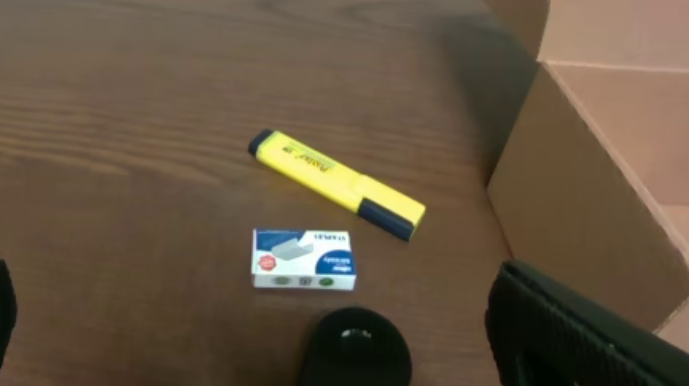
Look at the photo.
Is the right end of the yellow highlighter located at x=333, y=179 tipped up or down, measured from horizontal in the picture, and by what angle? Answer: down by 28°
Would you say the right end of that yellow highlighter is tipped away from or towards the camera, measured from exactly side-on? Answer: towards the camera
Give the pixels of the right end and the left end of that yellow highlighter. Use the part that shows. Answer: x=418, y=224 and x=253, y=137
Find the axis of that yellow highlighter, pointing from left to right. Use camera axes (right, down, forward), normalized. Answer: x=0.86, y=0.45, z=-0.25
